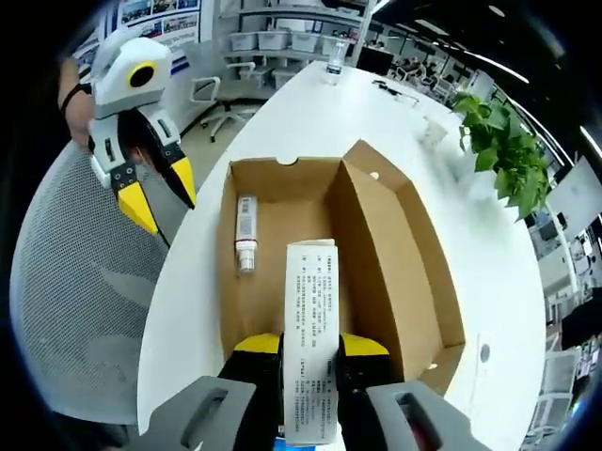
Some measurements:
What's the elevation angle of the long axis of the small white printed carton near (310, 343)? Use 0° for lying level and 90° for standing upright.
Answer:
6°.
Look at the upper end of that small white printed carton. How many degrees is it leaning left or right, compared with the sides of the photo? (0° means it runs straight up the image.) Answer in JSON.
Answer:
{"direction": "left", "degrees": 1}
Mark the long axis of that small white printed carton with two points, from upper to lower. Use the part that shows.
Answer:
(309, 239) and (312, 444)
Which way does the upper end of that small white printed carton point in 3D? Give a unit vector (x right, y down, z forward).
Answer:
[0.00, -0.90, 0.44]
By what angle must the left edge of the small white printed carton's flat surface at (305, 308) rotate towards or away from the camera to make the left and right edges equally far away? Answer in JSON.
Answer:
{"turn": "towards", "degrees": 1}
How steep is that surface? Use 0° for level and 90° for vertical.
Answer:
10°.
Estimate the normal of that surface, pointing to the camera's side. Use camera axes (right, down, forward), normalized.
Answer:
[-0.04, -0.47, -0.88]
